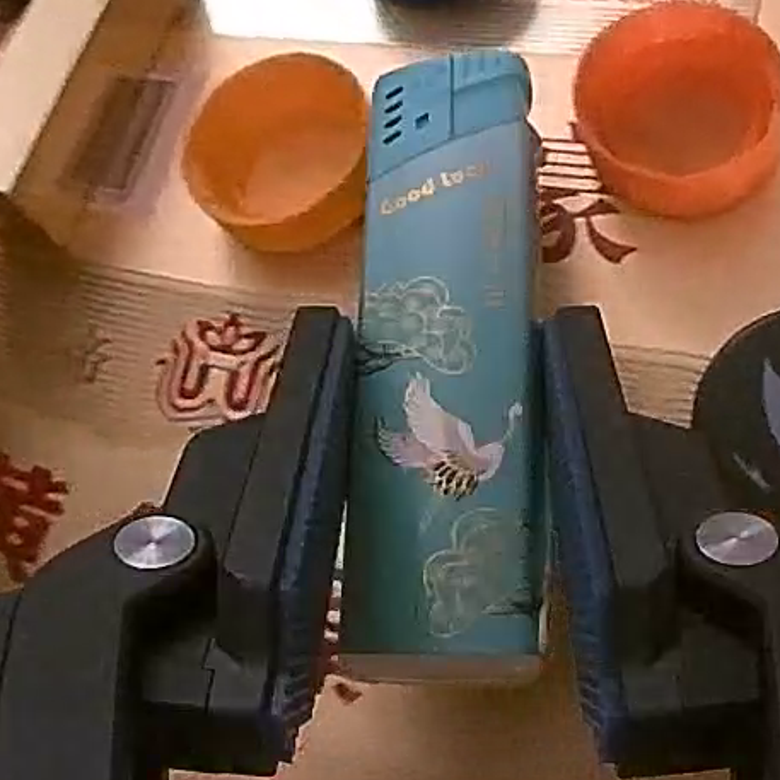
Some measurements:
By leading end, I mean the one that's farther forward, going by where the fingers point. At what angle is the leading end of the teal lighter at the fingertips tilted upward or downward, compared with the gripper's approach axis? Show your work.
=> Ends: upper <459, 48>; lower <437, 683>
Axis, lower to upper (right, down, forward): [0.06, -0.94, 0.35]
Fingers: [0.06, -0.54, 0.84]
Result: 37° up
